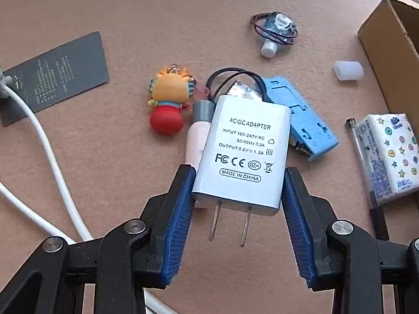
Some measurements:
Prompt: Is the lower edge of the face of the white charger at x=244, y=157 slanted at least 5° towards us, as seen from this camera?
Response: yes

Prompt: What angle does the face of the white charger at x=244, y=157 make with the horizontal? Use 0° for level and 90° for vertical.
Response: 14°

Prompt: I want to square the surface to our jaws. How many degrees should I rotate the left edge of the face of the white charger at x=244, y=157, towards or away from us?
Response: turn it 2° away from us

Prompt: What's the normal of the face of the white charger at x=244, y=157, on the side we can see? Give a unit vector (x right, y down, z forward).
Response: x=-0.03, y=-0.39, z=-0.92

